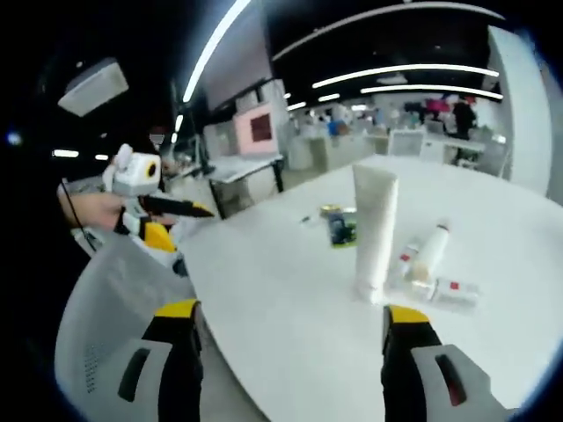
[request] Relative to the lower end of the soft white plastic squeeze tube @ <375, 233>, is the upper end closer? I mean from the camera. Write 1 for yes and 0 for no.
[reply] 1
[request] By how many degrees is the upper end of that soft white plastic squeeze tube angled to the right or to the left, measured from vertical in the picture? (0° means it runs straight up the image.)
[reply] 4 degrees to the right
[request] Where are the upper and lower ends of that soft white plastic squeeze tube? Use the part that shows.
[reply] <376, 164> and <367, 302>
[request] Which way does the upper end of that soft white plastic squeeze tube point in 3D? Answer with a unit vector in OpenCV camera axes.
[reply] x=-0.19, y=-0.91, z=-0.38
